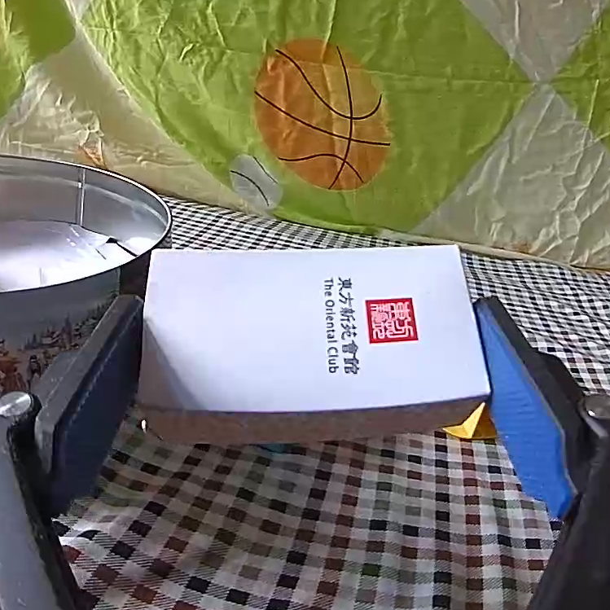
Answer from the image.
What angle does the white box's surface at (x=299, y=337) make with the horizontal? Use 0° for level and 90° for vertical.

40°

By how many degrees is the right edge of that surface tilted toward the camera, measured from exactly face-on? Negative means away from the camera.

0

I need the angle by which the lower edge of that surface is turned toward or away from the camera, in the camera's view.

Toward by 22°

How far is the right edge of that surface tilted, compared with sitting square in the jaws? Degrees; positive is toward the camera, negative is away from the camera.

0

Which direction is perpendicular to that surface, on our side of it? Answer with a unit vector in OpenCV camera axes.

[0.01, -0.44, -0.90]

